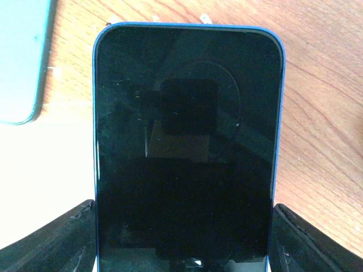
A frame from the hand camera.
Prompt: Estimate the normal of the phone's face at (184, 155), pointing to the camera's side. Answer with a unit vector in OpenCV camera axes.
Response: (0.03, 0.10, -0.99)

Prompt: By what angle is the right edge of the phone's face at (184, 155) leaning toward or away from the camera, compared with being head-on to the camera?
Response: away by 3 deg

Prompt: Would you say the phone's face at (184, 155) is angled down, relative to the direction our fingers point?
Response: no

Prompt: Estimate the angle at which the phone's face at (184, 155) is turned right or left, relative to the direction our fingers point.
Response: right by 3 deg

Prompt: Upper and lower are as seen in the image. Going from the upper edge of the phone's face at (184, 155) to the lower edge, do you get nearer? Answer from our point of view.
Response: no

